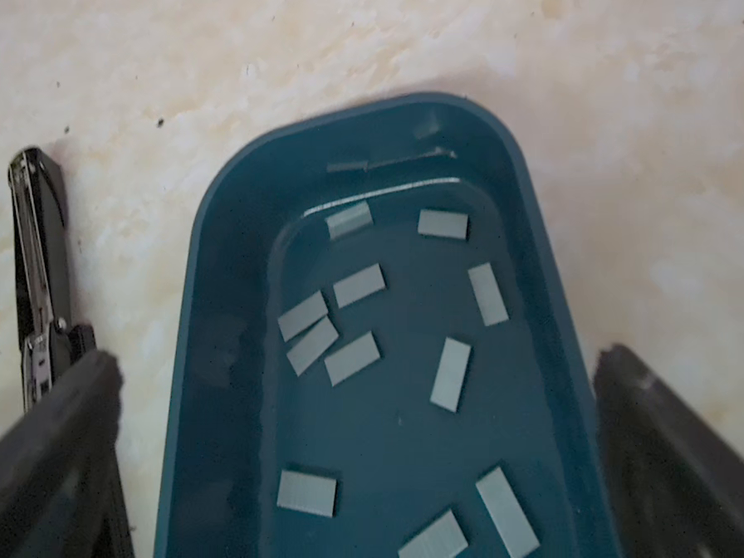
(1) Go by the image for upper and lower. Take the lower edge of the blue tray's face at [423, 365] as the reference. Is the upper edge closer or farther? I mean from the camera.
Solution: farther
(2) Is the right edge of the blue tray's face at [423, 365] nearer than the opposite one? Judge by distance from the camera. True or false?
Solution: true
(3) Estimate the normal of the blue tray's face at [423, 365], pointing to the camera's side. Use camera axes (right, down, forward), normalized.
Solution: x=-0.28, y=-0.28, z=-0.92
